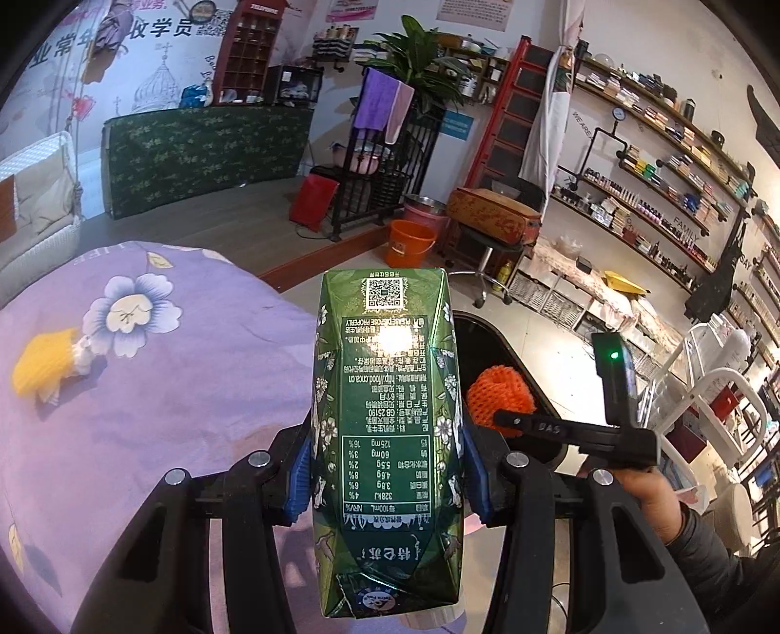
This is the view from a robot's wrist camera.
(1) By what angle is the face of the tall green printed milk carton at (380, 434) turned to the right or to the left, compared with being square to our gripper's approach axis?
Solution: Left by 2°.
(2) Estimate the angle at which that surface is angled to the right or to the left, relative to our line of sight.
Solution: Left by 2°.
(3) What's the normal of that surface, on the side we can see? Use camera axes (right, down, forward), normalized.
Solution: (-0.01, -0.41, -0.91)
